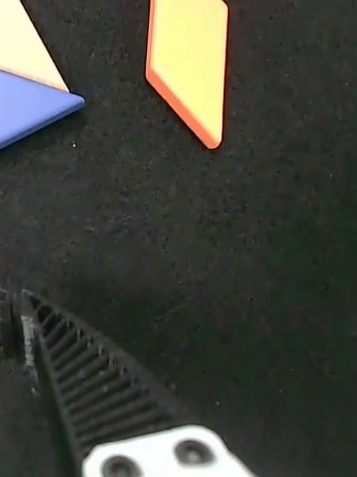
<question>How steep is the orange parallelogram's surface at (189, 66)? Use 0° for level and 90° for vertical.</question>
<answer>3°</answer>
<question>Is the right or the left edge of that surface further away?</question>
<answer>Right</answer>
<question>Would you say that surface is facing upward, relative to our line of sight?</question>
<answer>Yes</answer>
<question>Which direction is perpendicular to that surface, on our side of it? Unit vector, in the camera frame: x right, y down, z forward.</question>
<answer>x=0.37, y=-0.09, z=-0.92</answer>
